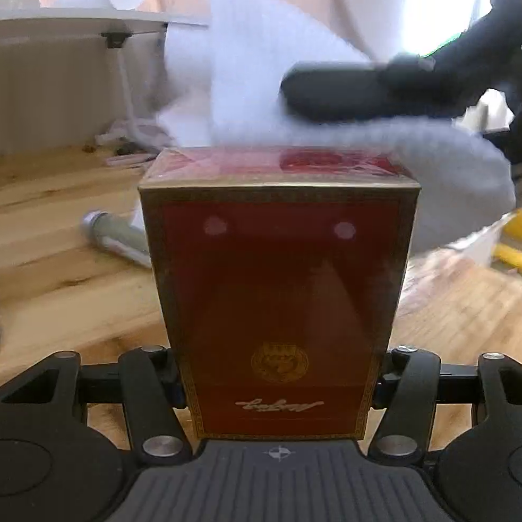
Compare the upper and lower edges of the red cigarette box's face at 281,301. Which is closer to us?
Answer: upper
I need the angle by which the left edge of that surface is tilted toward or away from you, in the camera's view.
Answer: away by 1°
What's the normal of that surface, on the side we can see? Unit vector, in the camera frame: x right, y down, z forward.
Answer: (-0.07, 0.48, -0.87)
